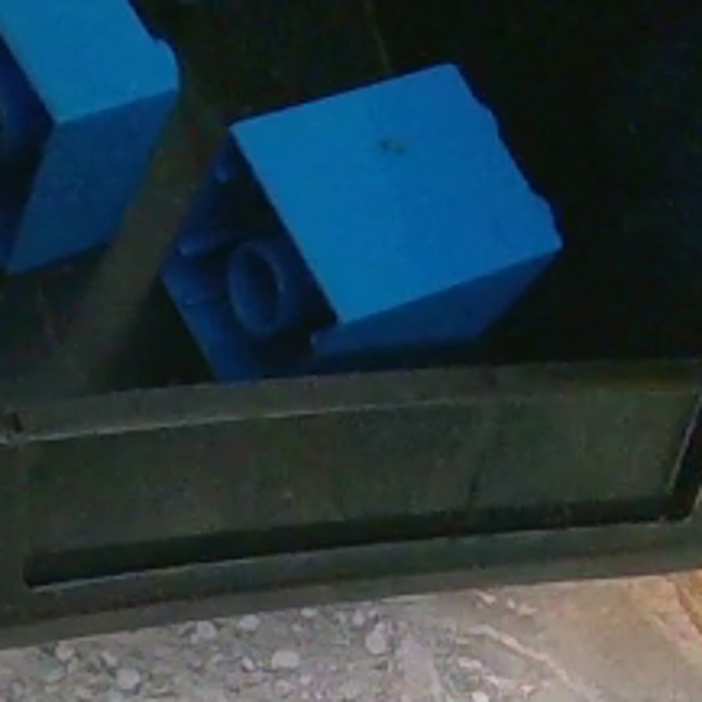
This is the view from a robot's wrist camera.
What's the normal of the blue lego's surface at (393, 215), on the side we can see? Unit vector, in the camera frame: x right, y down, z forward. (0.43, -0.51, -0.75)
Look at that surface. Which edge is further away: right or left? the right edge
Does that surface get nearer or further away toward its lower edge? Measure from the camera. nearer
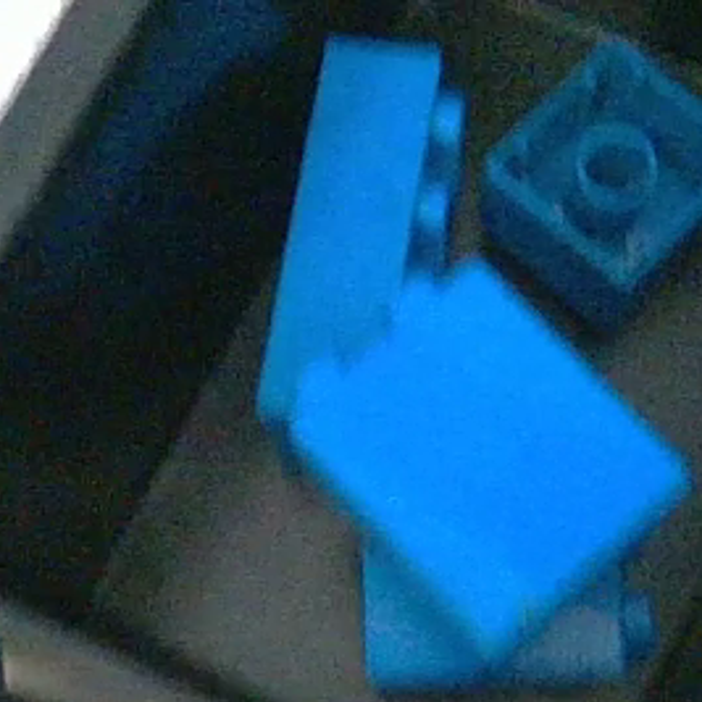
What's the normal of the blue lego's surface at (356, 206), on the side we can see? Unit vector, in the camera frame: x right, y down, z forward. (-0.07, -0.38, -0.92)
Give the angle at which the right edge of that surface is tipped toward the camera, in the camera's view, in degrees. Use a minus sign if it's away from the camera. 5
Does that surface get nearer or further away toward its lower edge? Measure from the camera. nearer
